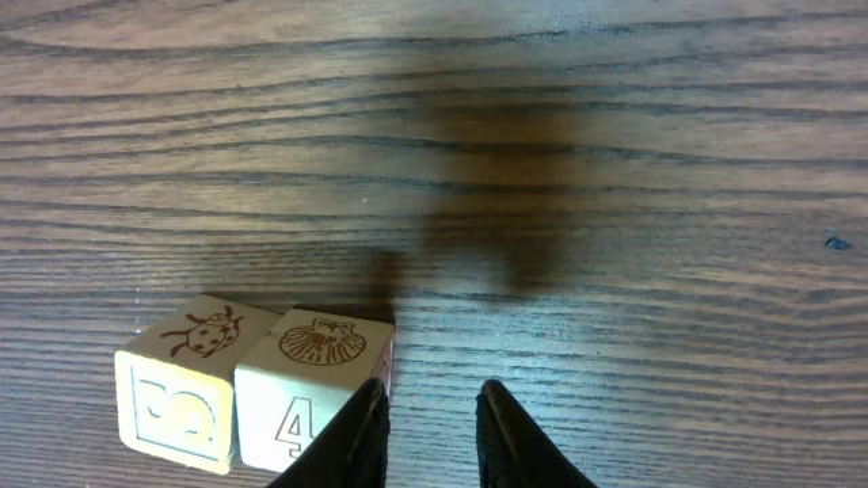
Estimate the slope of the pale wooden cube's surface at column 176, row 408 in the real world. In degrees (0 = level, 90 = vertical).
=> 3 deg
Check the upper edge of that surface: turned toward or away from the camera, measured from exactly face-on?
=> Toward
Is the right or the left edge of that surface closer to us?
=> Right
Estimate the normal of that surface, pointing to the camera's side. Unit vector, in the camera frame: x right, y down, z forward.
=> (-0.17, 0.27, -0.95)
